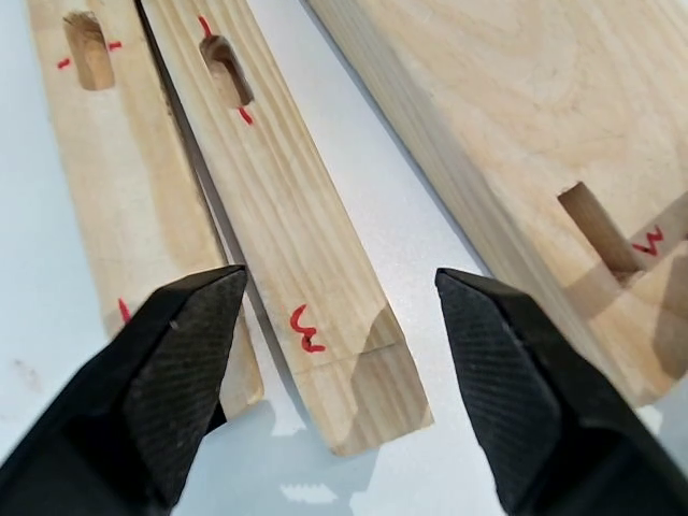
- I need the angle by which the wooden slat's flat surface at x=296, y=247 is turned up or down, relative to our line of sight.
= 15 degrees up
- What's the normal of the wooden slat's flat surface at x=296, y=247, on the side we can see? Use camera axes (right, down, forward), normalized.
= [0.11, -0.23, -0.97]
